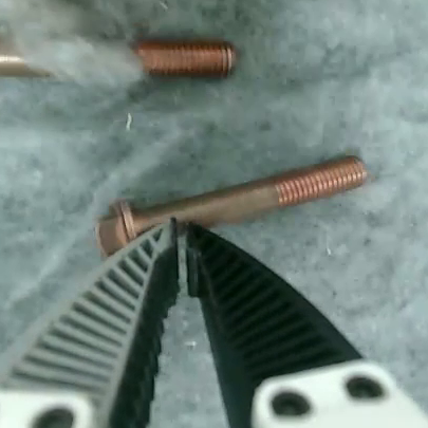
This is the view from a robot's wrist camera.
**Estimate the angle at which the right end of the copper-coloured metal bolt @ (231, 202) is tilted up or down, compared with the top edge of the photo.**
12° up

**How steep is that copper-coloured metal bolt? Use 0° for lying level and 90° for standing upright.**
1°

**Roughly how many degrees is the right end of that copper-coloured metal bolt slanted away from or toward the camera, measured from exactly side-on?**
6° away from the camera

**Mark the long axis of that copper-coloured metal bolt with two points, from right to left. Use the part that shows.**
(368, 174) and (95, 230)

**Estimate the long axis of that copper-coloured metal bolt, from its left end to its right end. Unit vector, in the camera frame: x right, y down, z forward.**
[0.98, -0.20, 0.05]

